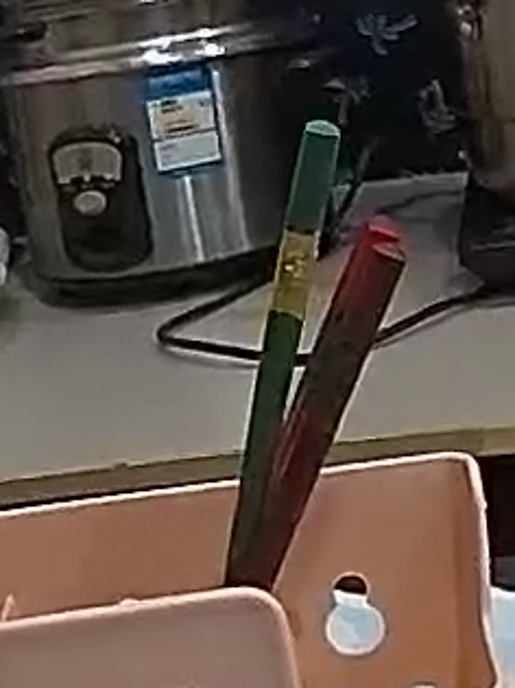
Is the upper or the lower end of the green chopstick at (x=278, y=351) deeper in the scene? Lower.
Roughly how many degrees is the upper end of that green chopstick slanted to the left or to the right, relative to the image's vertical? Right by 11°.
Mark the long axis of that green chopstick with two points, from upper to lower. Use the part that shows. (x=326, y=120) and (x=235, y=583)
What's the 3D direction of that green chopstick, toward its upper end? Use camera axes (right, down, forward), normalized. x=0.16, y=-0.90, z=-0.40
